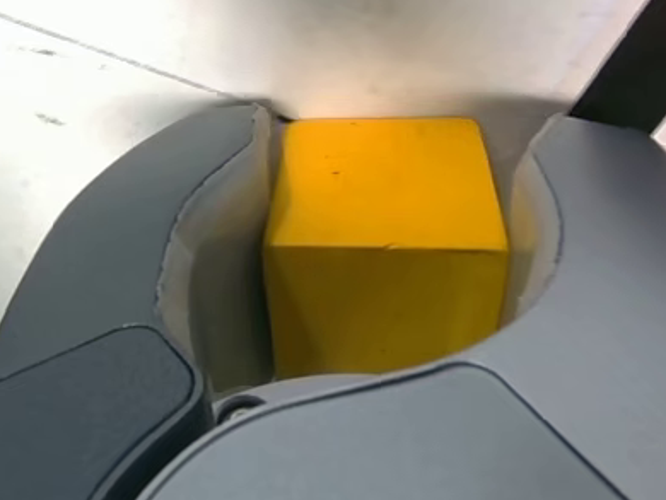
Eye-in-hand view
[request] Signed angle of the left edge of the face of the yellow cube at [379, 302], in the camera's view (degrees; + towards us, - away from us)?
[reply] 0
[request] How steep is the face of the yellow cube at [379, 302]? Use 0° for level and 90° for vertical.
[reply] 3 degrees
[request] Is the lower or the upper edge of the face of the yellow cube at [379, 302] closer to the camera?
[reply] the upper edge
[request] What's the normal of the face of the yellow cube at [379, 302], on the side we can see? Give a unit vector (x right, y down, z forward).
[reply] [-0.05, 0.62, -0.78]
